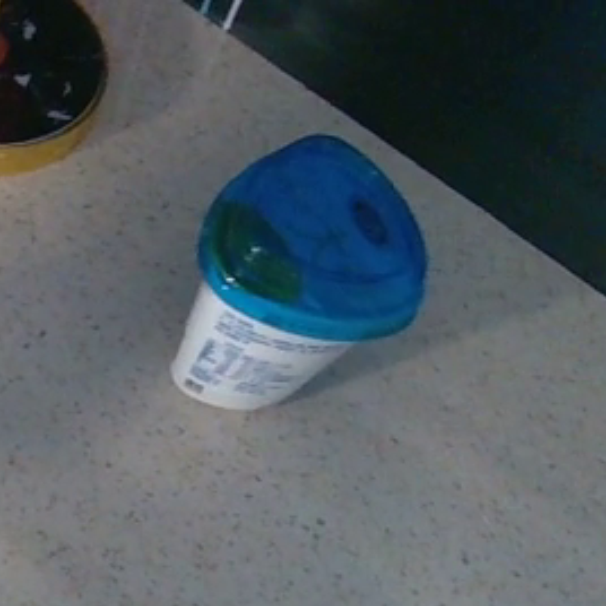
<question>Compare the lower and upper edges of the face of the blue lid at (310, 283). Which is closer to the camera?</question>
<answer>The lower edge</answer>
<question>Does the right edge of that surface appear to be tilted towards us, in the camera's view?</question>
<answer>No</answer>
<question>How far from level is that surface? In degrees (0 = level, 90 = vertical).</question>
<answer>0 deg</answer>
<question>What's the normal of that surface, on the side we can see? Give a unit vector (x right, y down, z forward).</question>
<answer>(0.41, -0.57, -0.71)</answer>
